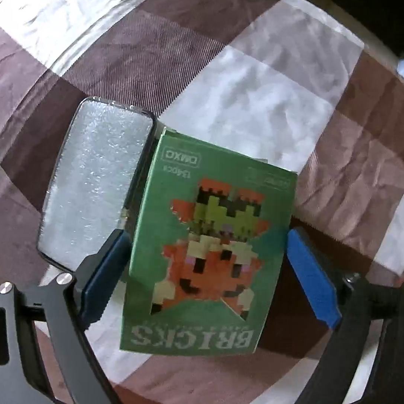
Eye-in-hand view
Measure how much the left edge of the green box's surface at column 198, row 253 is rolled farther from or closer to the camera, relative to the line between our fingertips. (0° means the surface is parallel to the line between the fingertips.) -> closer to the camera by 14 deg
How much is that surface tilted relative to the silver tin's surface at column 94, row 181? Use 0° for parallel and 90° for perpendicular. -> 14 deg
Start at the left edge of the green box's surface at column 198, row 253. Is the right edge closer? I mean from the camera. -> no
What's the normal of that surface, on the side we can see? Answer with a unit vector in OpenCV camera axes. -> x=0.22, y=0.01, z=-0.97
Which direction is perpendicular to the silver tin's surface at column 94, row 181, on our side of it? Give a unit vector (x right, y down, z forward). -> x=-0.01, y=-0.02, z=-1.00
